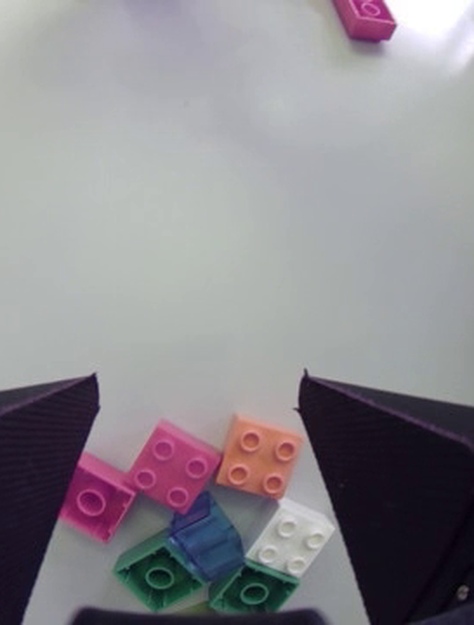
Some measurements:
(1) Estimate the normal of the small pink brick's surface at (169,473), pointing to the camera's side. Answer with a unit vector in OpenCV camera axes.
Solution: [0.11, -0.13, -0.99]
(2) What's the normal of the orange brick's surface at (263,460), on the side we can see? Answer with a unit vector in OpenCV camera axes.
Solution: [0.06, -0.15, -0.99]
